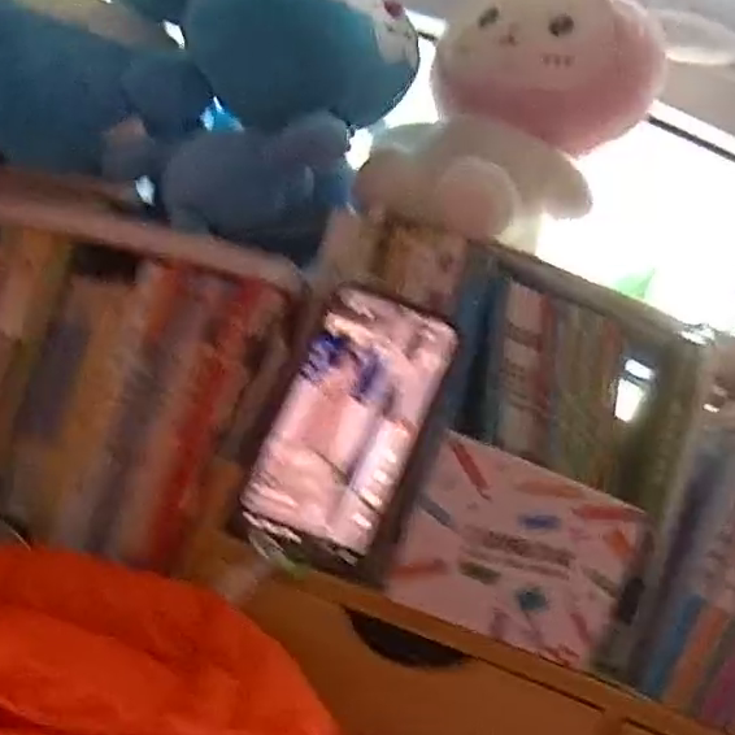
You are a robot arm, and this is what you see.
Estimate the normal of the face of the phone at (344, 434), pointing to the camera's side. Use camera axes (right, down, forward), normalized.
[0.08, -0.35, -0.94]
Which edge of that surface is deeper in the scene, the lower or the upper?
the upper edge
